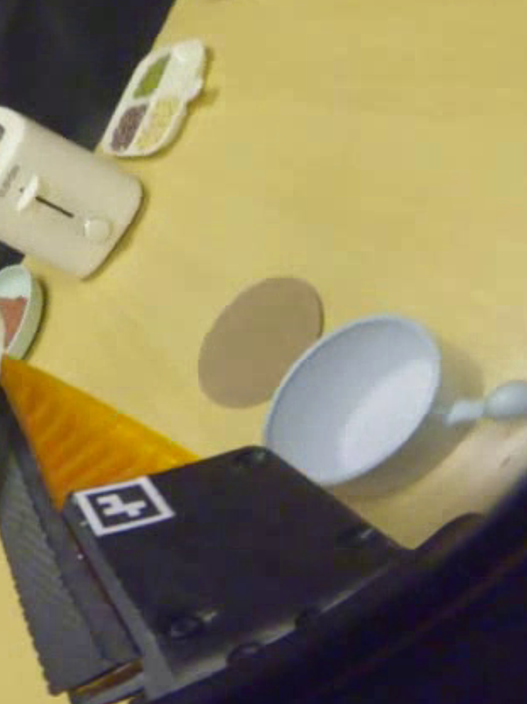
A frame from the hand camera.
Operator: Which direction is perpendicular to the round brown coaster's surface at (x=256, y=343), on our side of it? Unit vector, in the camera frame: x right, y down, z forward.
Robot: x=-0.60, y=-0.35, z=-0.71
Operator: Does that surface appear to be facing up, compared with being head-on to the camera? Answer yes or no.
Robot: Yes.
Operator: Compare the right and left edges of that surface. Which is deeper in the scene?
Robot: The left edge.
